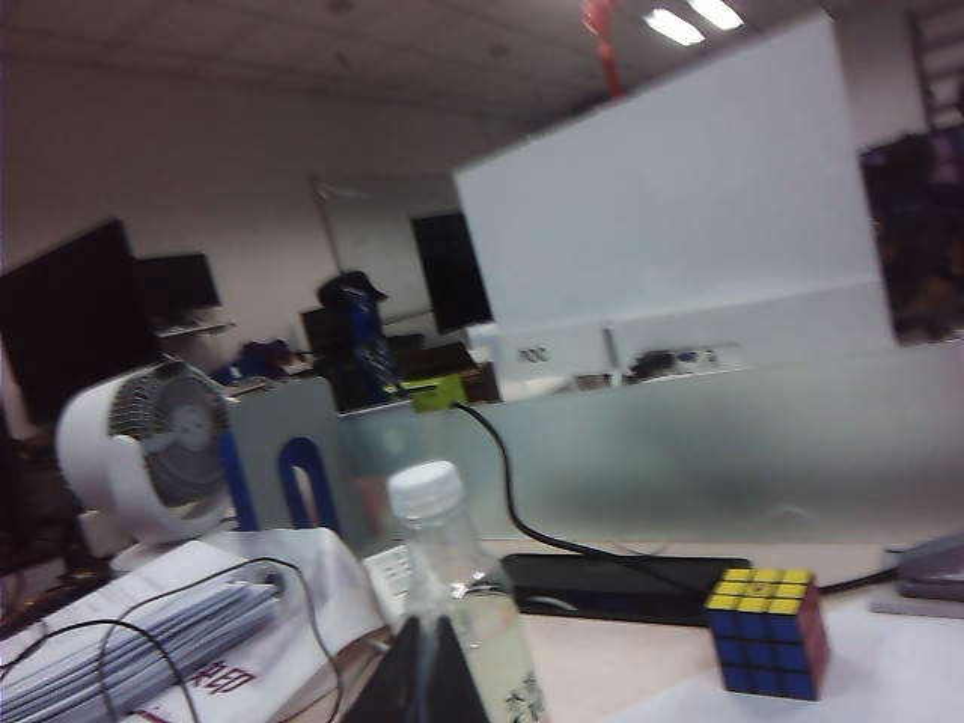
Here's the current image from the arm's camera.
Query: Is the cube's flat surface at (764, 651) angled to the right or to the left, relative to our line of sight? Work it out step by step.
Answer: Normal (right, down, forward): x=-0.53, y=0.20, z=-0.82
Result: to the left
